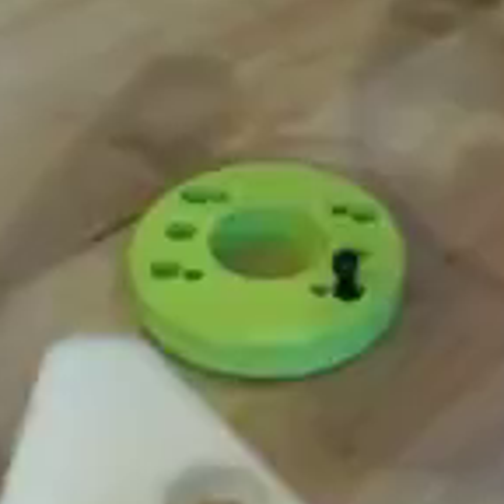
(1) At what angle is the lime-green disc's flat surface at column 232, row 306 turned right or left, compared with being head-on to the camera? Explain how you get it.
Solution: Normal (right, down, forward): x=-0.02, y=-0.76, z=-0.65
Result: Left by 2°.
